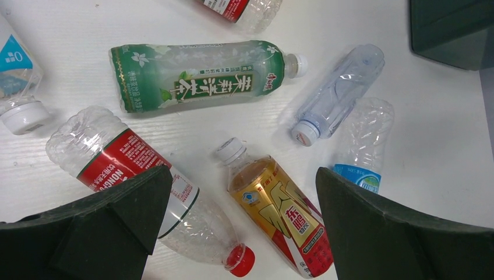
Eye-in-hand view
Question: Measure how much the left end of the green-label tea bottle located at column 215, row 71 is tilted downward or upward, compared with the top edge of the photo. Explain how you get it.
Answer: Ends: left column 115, row 81; right column 307, row 62
Result: Down by 6 degrees

